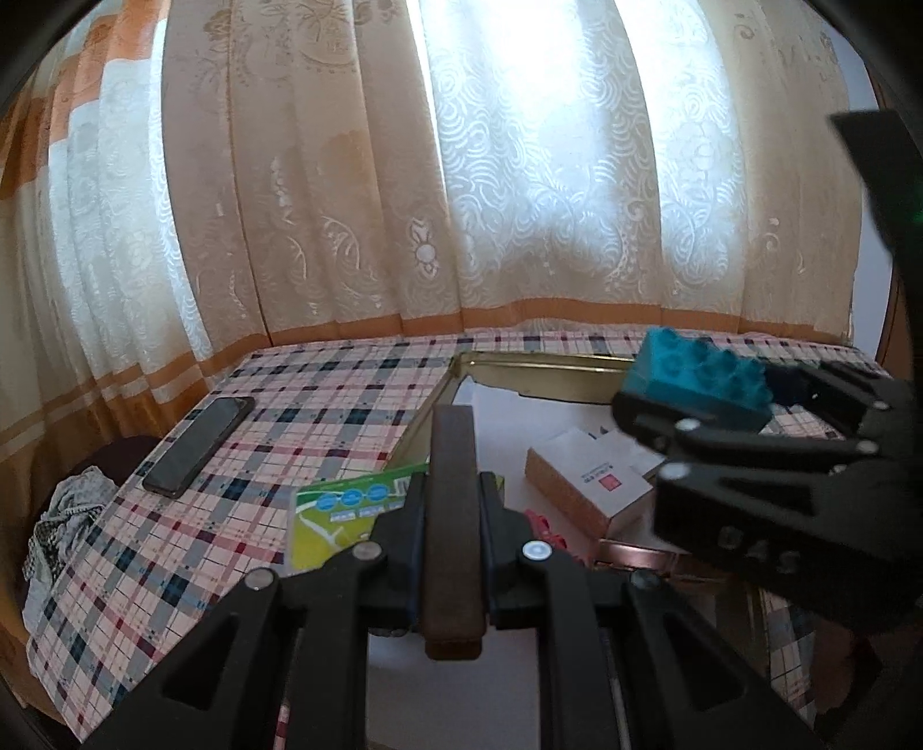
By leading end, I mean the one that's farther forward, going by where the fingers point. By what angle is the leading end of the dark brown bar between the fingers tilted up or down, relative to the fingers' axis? up by 21 degrees
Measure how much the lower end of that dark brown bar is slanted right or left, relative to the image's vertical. 0 degrees
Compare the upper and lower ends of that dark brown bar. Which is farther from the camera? upper
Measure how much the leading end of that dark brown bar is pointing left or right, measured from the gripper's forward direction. 0 degrees
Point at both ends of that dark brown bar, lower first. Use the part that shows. [454, 659] and [452, 405]
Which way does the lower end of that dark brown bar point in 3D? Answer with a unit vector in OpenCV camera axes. [0.02, 0.55, -0.84]
